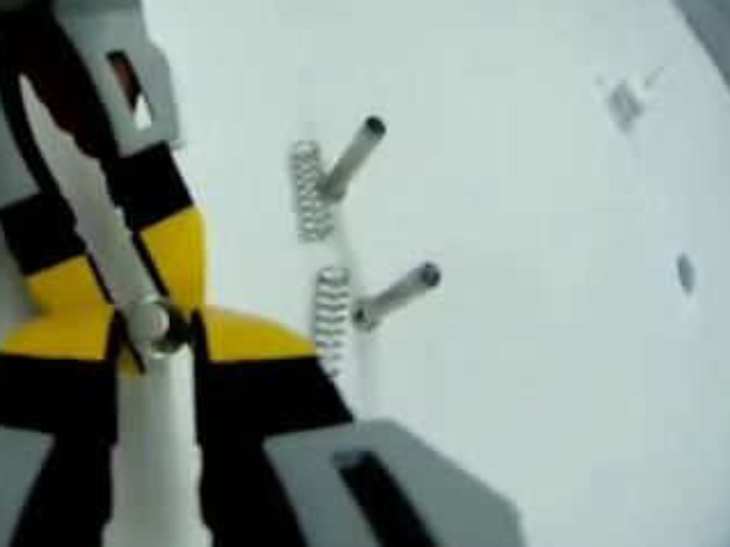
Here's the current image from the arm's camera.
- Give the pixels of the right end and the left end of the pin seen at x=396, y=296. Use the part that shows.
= x=439, y=268 and x=352, y=321
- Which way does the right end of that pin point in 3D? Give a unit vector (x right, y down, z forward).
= x=0.44, y=-0.32, z=-0.84
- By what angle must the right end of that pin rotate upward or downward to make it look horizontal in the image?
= turn it 31 degrees downward
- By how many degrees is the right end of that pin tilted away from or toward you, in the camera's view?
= 56 degrees toward me
